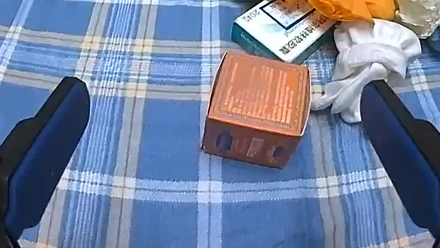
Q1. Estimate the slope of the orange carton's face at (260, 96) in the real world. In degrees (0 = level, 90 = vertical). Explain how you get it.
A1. Normal (right, down, forward): (0.07, -0.44, -0.89)
Up: (0.05, -0.45, -0.89)
Result: 1 deg

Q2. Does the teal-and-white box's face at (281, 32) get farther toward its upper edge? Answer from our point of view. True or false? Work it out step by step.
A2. Normal (right, down, forward): (0.05, -0.44, -0.90)
Result: true

